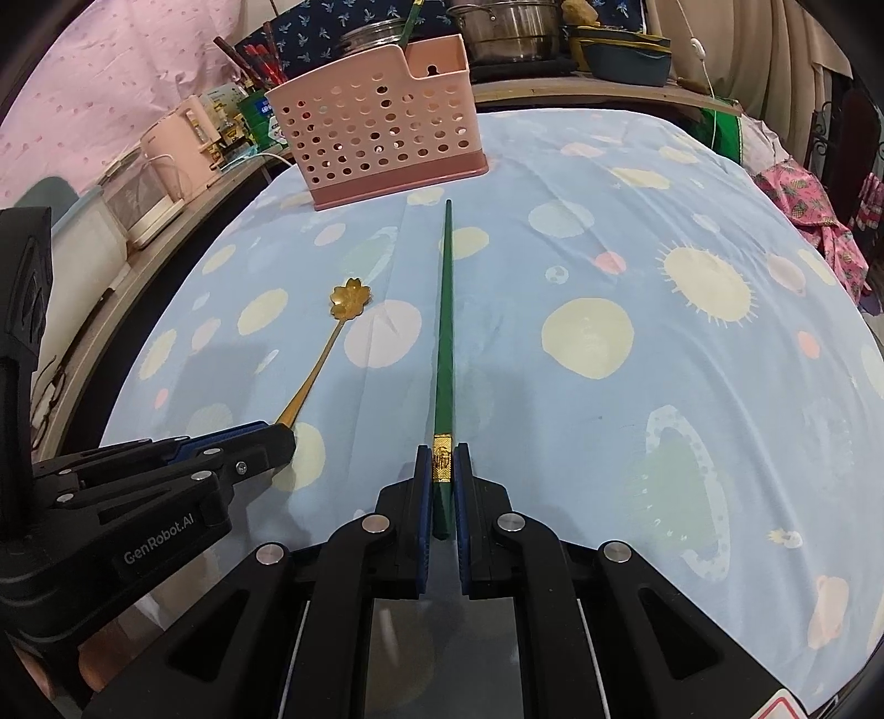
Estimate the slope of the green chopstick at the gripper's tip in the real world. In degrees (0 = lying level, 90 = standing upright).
2°.
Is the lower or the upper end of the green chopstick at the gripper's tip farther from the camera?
Upper.
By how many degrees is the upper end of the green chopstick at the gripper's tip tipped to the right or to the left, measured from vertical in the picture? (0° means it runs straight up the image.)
1° right.
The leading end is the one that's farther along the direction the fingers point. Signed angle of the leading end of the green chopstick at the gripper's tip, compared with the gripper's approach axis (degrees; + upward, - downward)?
38
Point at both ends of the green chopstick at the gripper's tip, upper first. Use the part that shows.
(448,199) and (441,539)
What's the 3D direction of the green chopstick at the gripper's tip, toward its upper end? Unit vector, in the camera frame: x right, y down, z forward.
x=0.02, y=-0.78, z=0.63
